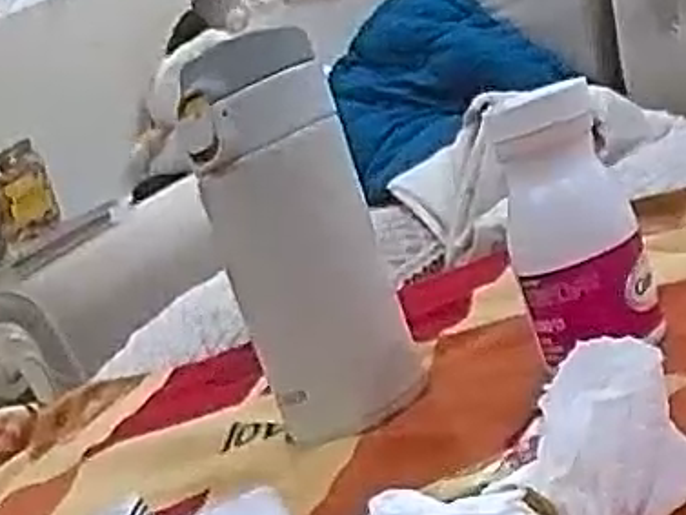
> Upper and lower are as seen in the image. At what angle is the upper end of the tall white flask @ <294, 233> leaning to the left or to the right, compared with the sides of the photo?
left by 20°
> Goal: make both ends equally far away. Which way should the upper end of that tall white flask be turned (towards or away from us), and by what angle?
turn it away from us by 7°
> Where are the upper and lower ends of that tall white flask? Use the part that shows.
<232, 38> and <370, 426>
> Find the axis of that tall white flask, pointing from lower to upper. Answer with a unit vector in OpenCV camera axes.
[-0.39, -0.91, -0.15]
